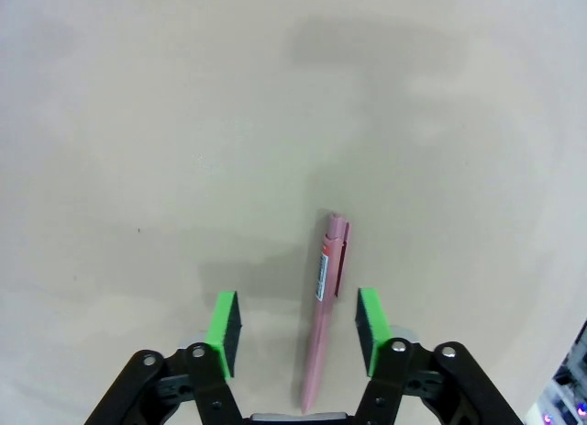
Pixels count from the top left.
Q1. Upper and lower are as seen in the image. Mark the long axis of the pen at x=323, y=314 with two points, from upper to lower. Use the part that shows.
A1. x=339, y=214 and x=304, y=413

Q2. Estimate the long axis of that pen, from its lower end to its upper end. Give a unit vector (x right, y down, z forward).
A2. x=0.09, y=-0.94, z=-0.34

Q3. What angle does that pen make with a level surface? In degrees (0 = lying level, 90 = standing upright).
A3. 0 degrees

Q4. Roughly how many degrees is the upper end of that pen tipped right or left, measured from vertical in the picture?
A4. 10 degrees right

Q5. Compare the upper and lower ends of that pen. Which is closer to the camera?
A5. The upper end

